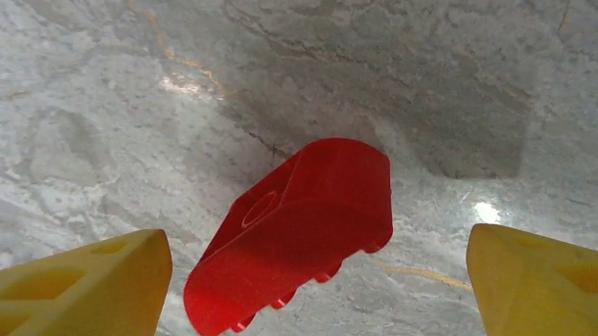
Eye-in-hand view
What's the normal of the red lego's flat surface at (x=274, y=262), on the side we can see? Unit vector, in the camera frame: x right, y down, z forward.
(-0.17, 0.49, -0.85)
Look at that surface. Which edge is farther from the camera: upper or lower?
lower
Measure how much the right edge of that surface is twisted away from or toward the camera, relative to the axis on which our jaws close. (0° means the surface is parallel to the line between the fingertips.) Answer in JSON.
{"direction": "toward", "degrees": 8}
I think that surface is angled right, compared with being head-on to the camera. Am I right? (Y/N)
N
